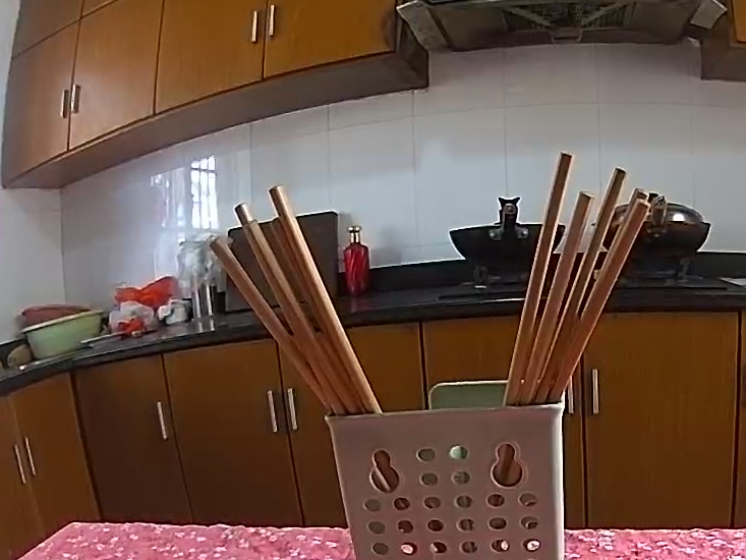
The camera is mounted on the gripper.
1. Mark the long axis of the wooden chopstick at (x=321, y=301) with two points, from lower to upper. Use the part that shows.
(x=374, y=415) and (x=274, y=186)
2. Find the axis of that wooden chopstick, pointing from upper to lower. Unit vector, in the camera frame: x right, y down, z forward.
(0.38, 0.90, 0.20)
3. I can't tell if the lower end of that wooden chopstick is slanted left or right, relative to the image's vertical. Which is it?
Right
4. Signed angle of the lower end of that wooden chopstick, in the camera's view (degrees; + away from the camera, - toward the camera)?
12
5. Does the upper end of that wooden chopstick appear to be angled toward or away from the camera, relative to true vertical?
Toward the camera
